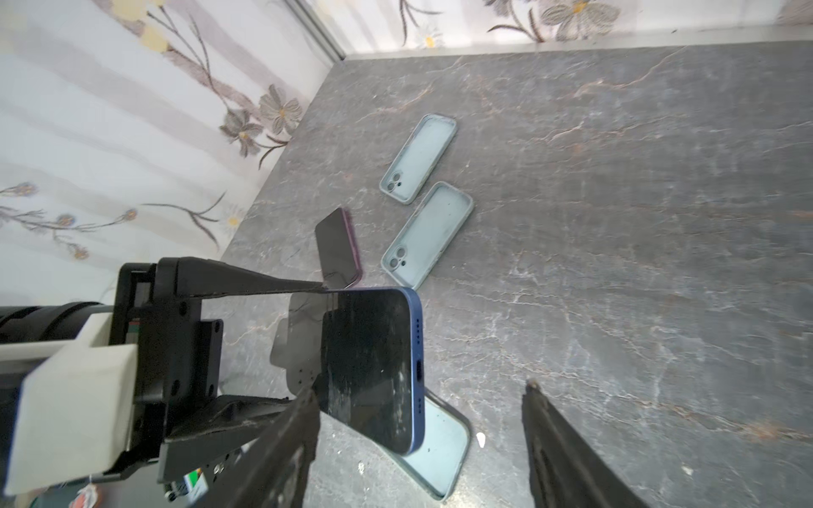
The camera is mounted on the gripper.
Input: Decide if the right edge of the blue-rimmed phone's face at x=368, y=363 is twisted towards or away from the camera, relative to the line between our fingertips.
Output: towards the camera
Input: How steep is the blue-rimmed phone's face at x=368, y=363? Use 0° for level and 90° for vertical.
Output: 20°
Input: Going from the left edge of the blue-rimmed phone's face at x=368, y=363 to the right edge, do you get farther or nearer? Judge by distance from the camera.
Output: nearer
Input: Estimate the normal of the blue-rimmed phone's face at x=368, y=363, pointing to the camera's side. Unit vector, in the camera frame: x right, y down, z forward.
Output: (-0.71, -0.08, -0.70)
